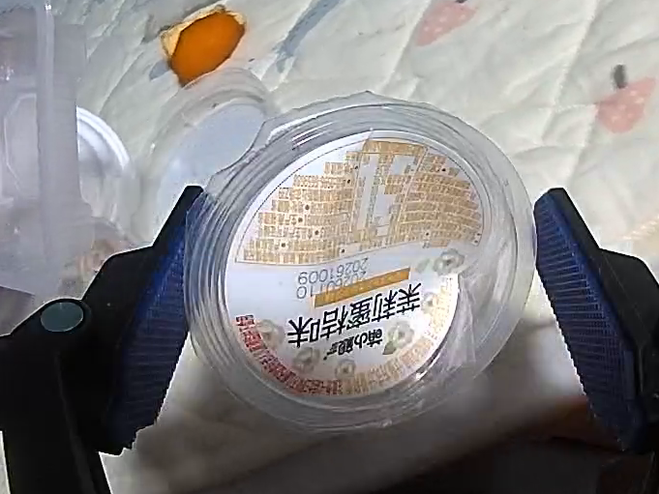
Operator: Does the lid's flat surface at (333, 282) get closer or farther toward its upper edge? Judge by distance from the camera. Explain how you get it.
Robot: Normal (right, down, forward): x=0.38, y=0.35, z=-0.86
Result: closer
